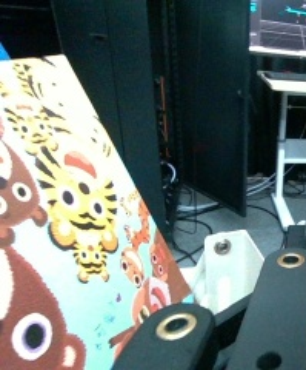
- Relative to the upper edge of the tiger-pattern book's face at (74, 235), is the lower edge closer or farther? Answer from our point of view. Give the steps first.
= Normal (right, down, forward): [0.89, -0.28, -0.37]
Result: Closer.
